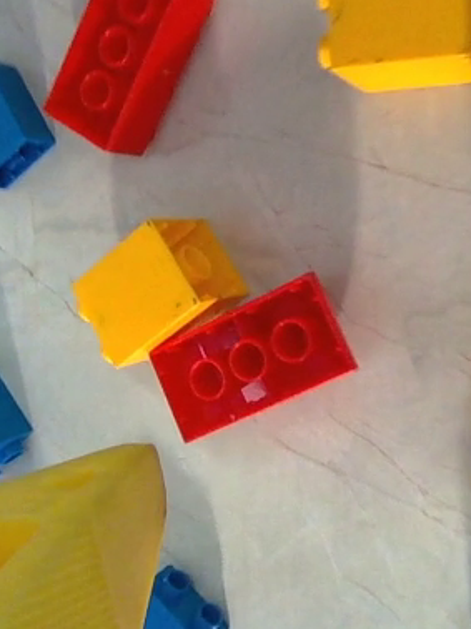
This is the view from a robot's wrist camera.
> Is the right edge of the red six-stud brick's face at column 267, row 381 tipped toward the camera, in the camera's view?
Yes.
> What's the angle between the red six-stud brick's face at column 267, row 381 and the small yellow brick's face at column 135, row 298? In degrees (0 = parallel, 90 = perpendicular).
5°.
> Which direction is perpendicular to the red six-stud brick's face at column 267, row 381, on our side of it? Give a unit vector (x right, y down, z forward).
(-0.52, 0.06, -0.85)
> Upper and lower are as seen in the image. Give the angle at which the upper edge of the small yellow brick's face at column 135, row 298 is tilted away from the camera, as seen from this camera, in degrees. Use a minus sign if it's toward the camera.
-7
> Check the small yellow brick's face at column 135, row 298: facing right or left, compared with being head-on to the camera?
Left.
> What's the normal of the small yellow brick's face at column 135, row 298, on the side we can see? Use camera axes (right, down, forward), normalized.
(-0.49, 0.13, -0.86)
